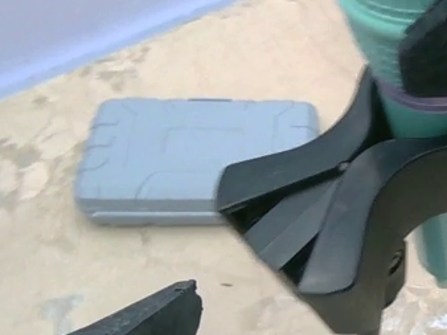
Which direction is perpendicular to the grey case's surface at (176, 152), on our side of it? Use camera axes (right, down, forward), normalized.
[-0.12, -0.63, -0.76]

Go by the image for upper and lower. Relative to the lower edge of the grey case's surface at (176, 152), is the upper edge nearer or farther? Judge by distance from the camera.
Farther.

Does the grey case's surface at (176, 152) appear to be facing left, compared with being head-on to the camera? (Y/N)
Y

